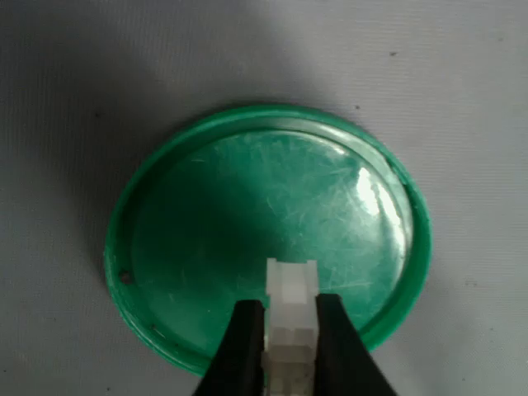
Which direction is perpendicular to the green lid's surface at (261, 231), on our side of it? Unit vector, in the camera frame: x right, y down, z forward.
(0.08, 0.45, -0.89)
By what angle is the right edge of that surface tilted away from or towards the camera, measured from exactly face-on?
Away from the camera by 5°
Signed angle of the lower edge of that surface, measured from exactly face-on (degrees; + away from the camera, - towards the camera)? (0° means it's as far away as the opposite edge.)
31
